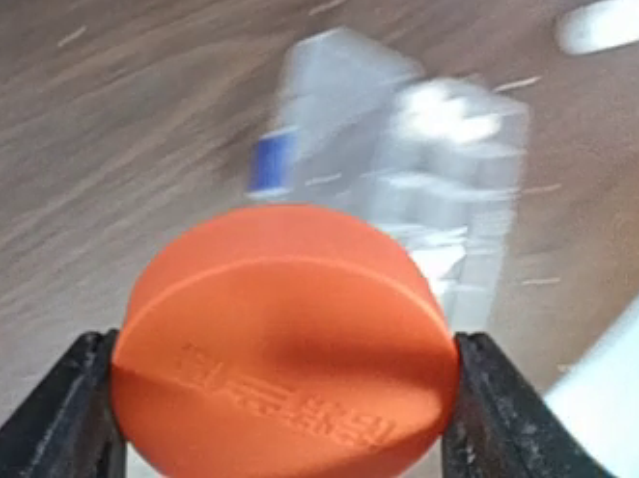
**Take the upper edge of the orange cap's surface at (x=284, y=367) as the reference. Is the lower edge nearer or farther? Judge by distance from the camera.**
Farther.

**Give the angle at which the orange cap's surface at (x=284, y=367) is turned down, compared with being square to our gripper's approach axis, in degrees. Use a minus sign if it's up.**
-19

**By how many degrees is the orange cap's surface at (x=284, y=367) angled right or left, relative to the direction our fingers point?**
Left by 2 degrees.

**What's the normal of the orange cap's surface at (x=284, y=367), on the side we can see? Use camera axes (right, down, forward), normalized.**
(0.02, 0.40, -0.92)

